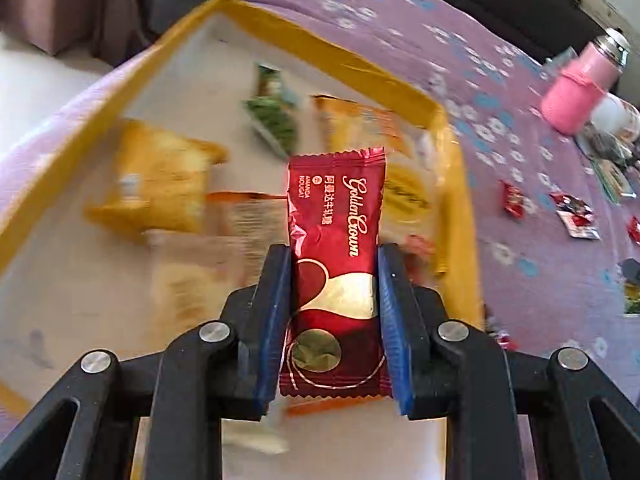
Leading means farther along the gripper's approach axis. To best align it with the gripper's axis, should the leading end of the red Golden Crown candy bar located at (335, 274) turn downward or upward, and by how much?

turn it 43° downward

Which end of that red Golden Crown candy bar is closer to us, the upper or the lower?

the lower end

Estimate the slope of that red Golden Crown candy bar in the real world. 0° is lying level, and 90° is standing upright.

11°

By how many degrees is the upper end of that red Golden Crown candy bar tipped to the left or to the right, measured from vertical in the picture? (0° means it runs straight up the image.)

1° to the left

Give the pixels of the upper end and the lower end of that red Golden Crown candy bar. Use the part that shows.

(332, 146) and (338, 400)

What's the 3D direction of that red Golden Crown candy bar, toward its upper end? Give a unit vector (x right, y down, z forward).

x=-0.01, y=-0.94, z=0.34

